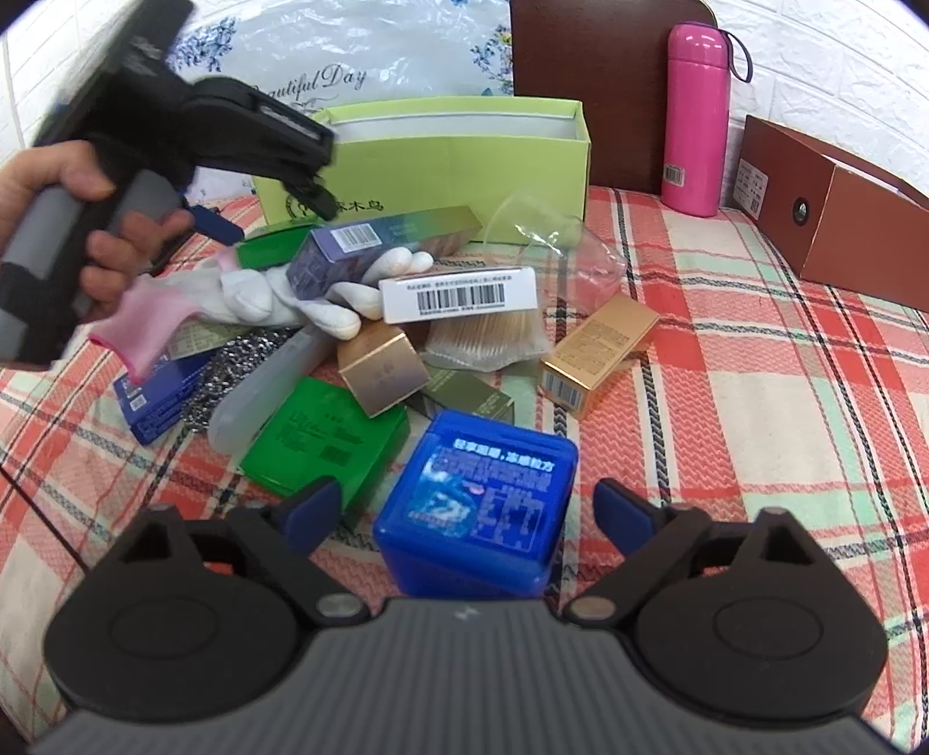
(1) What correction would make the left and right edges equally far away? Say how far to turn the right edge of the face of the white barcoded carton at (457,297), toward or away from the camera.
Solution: turn it toward the camera by 5 degrees
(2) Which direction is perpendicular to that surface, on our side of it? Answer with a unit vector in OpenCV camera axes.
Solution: [0.10, 0.23, -0.97]
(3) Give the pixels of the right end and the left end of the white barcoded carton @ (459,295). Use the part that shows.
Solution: (537,288) and (381,303)
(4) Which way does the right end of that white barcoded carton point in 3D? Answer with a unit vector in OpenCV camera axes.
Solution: [0.99, -0.11, 0.07]
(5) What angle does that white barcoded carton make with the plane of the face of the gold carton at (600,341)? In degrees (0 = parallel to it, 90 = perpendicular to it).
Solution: 1 degree
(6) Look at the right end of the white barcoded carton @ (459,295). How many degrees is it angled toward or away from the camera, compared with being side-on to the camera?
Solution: away by 5 degrees
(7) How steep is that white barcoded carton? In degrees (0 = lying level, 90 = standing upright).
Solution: 1 degree
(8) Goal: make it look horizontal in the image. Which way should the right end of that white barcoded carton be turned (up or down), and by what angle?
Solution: turn it down by 6 degrees
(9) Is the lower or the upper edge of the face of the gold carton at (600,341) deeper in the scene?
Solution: upper
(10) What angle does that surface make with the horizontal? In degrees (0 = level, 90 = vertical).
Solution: 2 degrees
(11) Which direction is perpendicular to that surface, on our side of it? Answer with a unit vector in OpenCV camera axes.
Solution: [-0.01, -0.66, -0.75]
